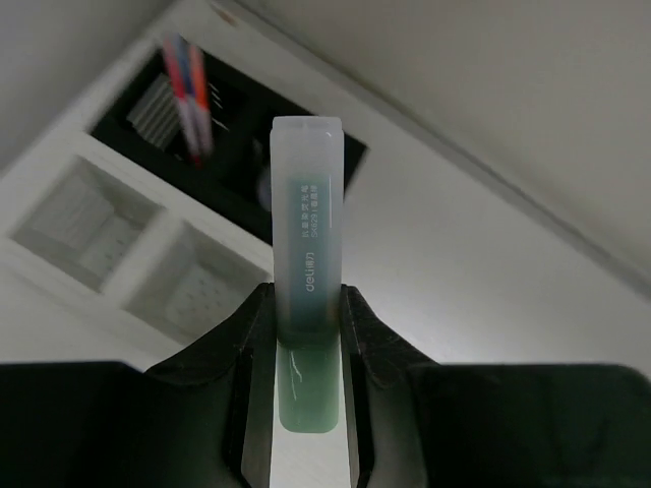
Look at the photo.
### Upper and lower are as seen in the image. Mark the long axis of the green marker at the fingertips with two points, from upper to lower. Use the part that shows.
[305, 117] and [312, 432]

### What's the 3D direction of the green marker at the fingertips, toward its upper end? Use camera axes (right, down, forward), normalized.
[-0.01, -0.96, -0.27]

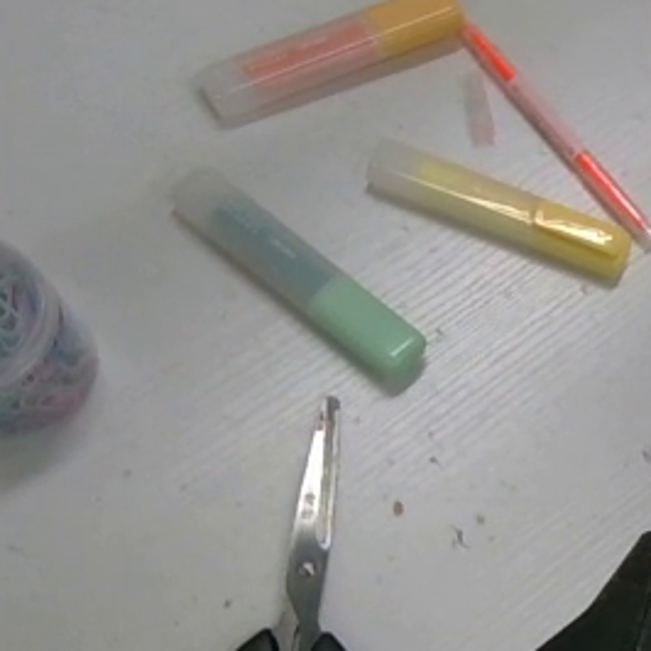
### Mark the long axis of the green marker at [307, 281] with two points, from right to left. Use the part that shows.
[418, 371] and [182, 179]

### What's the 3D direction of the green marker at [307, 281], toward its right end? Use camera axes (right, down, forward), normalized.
[0.71, 0.62, -0.34]

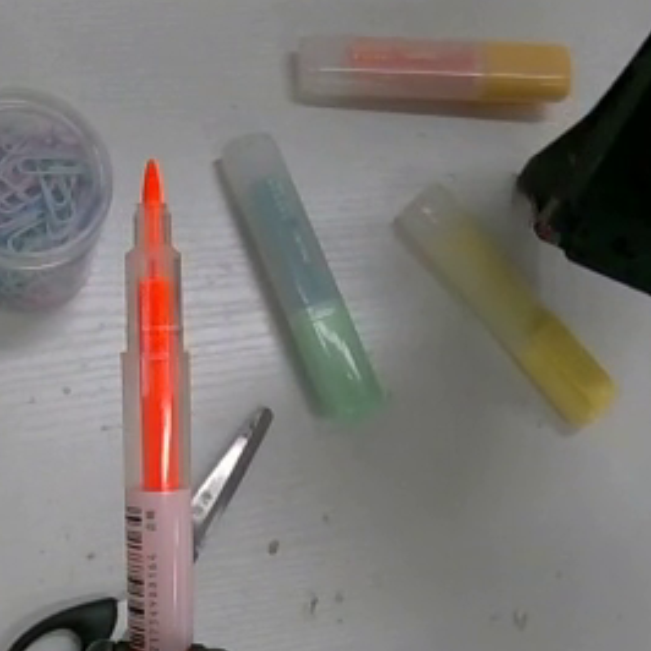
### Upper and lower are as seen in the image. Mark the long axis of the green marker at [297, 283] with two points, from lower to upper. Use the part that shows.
[354, 419] and [236, 139]

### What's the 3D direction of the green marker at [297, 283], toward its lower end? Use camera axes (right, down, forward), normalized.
[0.39, 0.90, -0.21]

